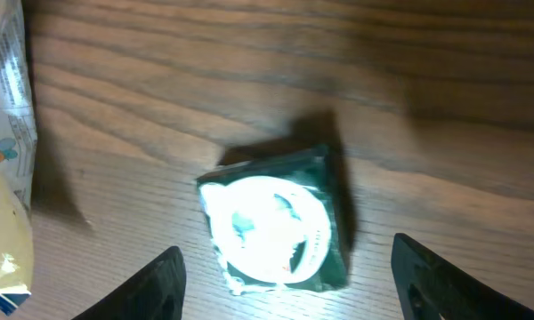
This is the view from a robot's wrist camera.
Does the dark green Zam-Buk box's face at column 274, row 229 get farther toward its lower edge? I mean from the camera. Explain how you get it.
Normal (right, down, forward): x=-0.26, y=0.24, z=-0.94
Result: yes
